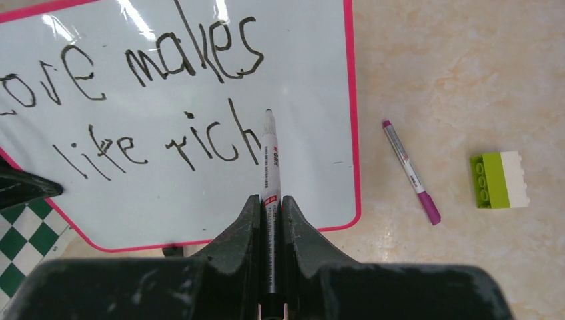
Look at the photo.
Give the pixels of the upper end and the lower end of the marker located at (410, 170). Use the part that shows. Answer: (384, 121) and (437, 223)
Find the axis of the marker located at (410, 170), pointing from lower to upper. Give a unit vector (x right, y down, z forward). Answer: (-0.39, -0.90, 0.21)
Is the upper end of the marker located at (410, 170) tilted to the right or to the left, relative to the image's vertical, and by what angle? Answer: 28 degrees left
